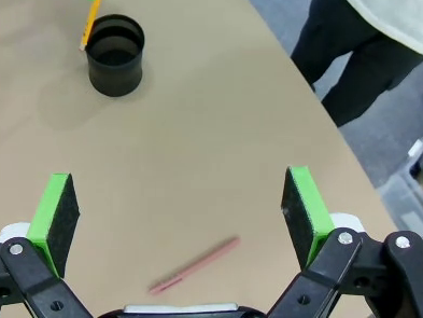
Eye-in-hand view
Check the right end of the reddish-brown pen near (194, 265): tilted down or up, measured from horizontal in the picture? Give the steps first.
Ends: right (238, 236); left (148, 292)
Result: Up.
